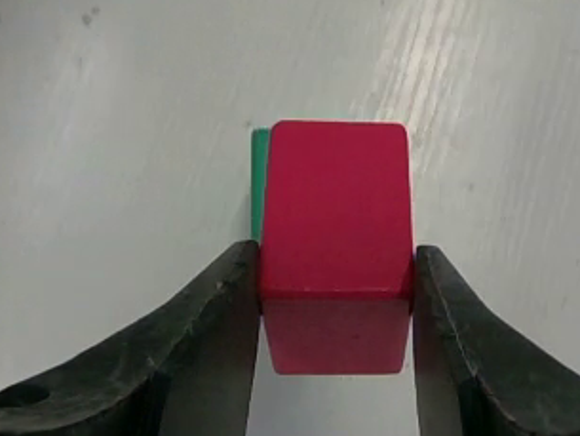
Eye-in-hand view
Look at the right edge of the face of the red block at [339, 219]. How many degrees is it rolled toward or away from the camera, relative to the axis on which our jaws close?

Away by 4 deg

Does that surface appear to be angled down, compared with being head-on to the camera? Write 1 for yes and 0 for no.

0

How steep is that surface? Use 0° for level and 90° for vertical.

25 deg

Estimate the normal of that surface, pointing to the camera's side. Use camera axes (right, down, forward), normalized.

[-0.02, -0.49, -0.87]

